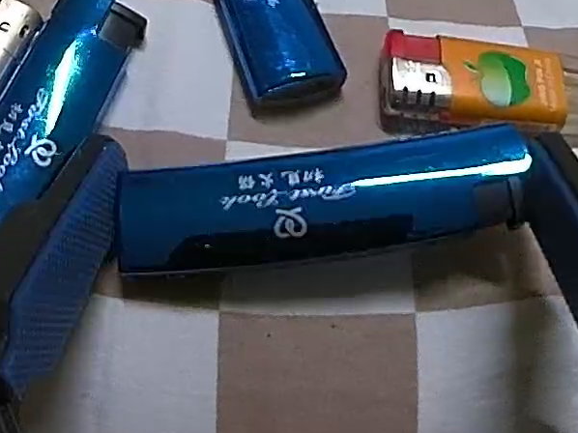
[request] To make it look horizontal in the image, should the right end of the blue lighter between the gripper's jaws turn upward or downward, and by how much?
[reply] Turn it 10° down
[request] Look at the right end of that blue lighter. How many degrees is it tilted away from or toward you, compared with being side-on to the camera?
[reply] 4° away
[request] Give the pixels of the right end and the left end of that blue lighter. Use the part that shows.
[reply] (531, 157) and (115, 232)
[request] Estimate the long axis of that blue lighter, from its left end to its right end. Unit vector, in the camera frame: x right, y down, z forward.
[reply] x=0.99, y=-0.17, z=-0.01
